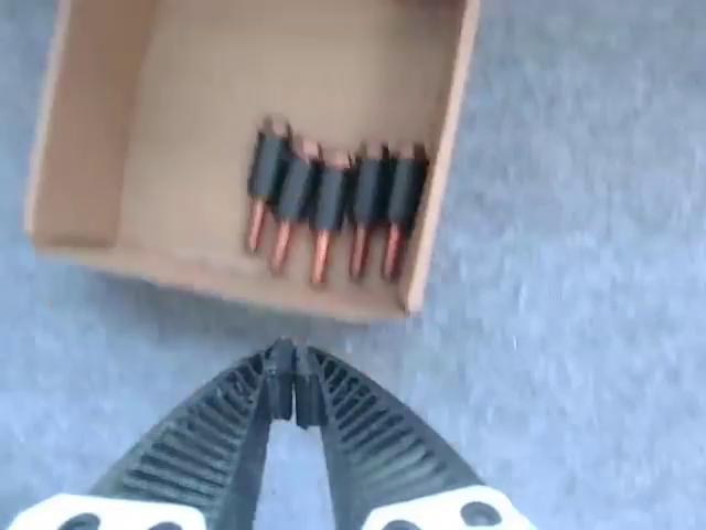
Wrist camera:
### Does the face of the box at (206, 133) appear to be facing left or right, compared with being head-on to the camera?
left

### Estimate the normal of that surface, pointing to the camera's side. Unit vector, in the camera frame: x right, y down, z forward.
x=-0.11, y=-0.01, z=-0.99

